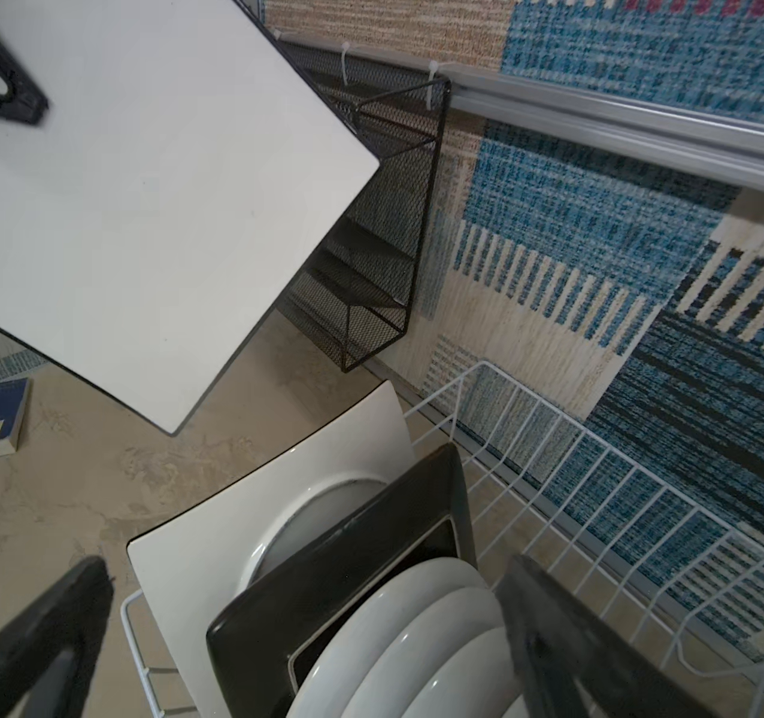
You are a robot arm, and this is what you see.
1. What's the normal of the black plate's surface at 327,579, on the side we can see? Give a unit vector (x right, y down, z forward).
x=0.56, y=-0.17, z=-0.81
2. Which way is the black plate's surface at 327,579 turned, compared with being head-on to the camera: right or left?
Right
